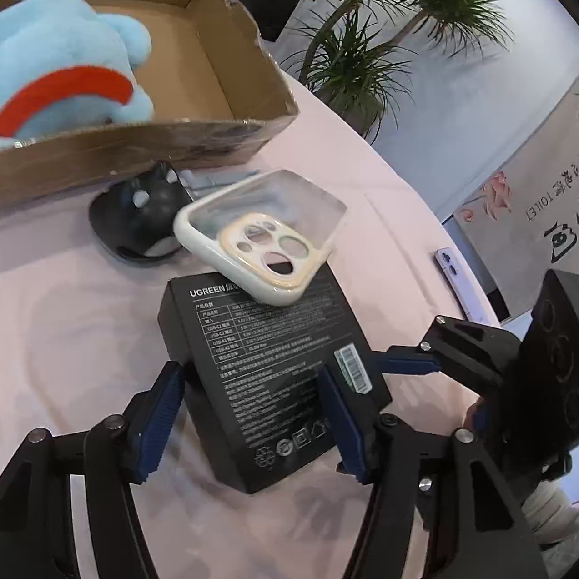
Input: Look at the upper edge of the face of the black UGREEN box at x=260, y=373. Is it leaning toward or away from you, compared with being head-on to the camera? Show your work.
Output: Normal (right, down, forward): [0.50, -0.41, -0.76]
Result: Away
